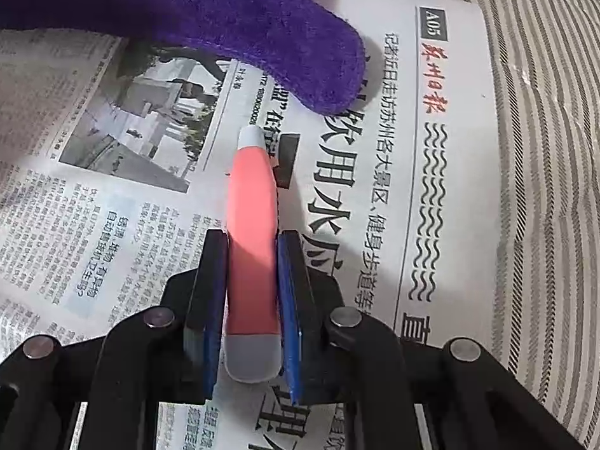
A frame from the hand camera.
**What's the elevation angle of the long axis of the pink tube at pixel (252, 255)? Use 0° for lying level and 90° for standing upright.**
5°

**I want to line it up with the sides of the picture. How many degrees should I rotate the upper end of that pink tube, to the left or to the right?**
Turn it 1° to the right

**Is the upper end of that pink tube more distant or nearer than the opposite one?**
More distant

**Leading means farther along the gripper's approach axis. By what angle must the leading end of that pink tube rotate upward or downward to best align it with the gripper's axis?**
Turn it 41° downward

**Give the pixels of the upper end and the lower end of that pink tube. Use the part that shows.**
(250, 126) and (253, 383)

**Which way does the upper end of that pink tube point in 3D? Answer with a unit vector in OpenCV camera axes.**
x=-0.07, y=-0.93, z=0.37

